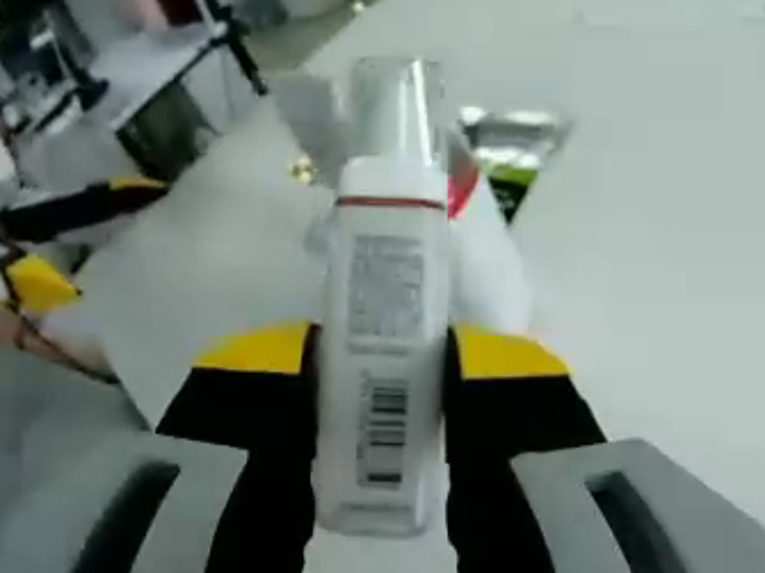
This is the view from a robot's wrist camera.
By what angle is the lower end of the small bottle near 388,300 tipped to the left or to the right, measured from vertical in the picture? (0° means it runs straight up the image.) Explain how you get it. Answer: Ends: lower 378,535; upper 396,59
Result: 2 deg left
